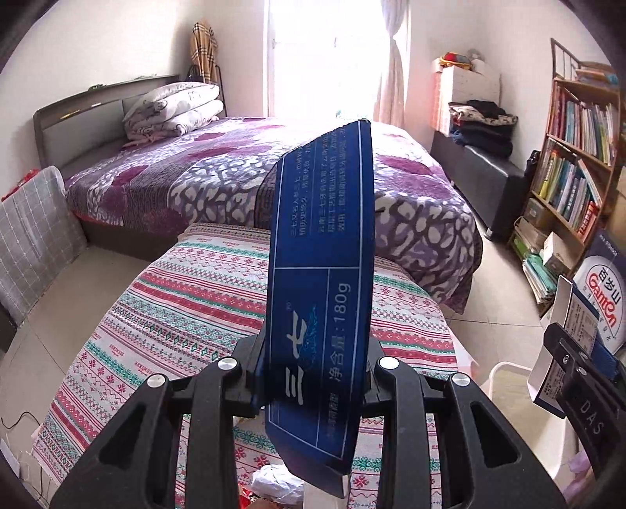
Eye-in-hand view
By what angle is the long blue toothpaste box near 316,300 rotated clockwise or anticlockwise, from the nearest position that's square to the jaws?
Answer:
3 deg clockwise
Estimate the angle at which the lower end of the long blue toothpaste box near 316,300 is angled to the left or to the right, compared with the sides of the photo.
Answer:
3 deg left
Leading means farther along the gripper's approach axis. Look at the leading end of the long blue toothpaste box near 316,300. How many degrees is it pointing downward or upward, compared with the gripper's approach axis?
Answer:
69 deg up
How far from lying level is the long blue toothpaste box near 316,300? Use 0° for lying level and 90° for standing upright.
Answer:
43 deg
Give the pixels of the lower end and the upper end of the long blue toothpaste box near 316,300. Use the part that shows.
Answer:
305,480 and 322,116
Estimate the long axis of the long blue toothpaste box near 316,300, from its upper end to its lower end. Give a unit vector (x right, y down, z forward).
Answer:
x=-0.04, y=0.99, z=-0.13
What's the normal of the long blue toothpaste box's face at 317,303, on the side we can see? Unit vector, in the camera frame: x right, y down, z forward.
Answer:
x=-0.63, y=-0.13, z=-0.77
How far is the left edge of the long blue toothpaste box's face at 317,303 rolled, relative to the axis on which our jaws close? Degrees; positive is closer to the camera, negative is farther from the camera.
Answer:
-41
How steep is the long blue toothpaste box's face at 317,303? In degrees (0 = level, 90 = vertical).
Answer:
56 deg
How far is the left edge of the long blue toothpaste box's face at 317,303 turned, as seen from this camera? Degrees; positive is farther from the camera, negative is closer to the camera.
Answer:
38
